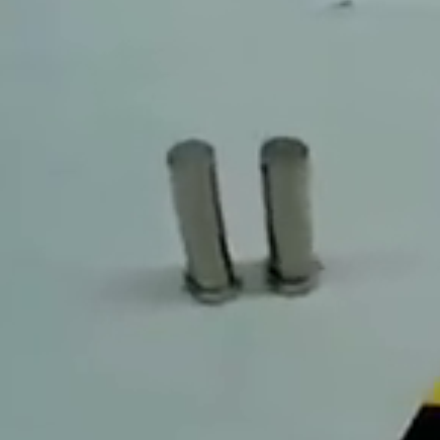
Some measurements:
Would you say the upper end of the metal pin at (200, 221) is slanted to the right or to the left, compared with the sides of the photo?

To the left.

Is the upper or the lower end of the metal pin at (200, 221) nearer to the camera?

The upper end.

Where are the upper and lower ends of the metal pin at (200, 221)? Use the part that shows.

(188, 140) and (217, 302)

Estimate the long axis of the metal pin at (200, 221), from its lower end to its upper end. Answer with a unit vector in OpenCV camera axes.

x=-0.10, y=-0.77, z=-0.63

